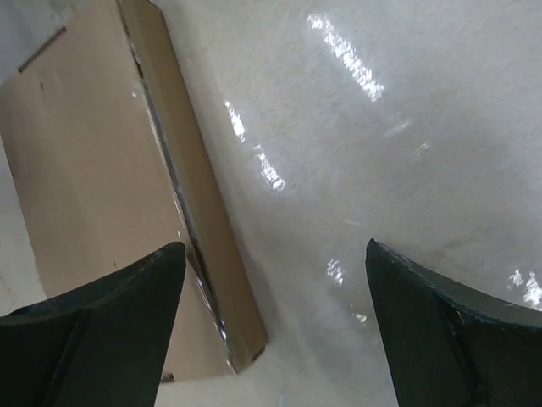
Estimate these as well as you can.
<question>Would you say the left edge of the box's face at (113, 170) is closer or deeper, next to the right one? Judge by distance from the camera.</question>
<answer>Deeper.</answer>
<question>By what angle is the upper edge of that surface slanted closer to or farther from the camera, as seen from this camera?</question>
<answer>2 degrees closer.</answer>
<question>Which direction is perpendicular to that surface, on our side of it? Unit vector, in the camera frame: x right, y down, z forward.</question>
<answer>x=-0.45, y=0.09, z=-0.89</answer>
